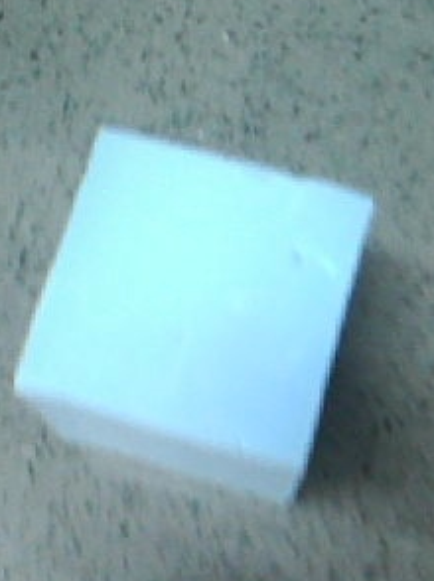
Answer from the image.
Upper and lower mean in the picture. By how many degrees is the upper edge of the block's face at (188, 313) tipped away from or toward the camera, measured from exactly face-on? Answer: away by 18 degrees
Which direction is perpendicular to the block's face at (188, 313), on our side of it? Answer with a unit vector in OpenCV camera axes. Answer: (-0.01, -0.34, -0.94)
